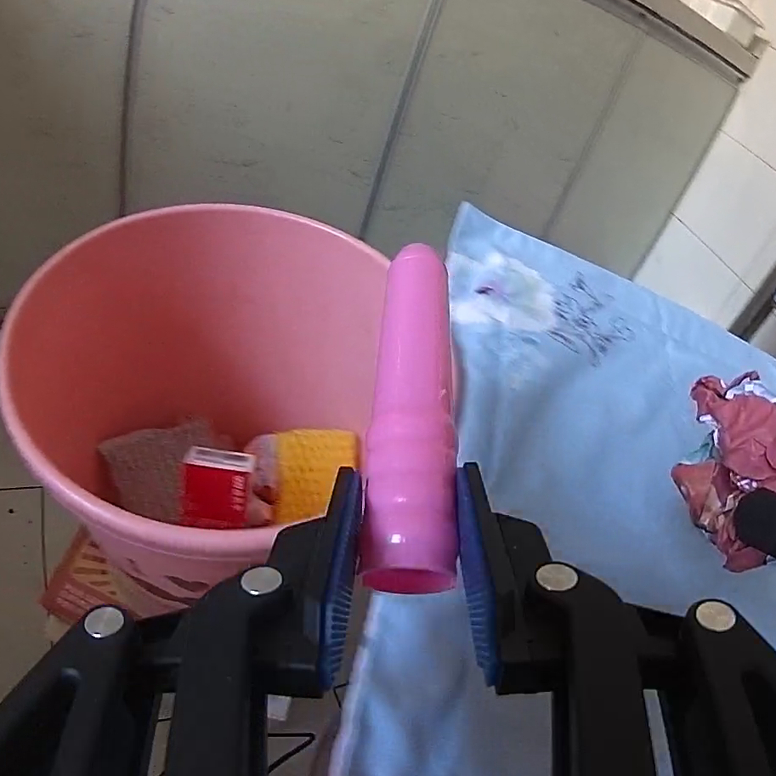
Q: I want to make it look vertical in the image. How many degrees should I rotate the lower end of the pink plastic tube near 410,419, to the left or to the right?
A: turn it 3 degrees right
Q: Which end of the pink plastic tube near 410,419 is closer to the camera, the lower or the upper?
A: lower
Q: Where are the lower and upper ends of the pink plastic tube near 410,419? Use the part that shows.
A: 401,594 and 418,244
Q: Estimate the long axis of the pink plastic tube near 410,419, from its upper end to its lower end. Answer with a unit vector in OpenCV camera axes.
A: [-0.07, 0.78, -0.62]
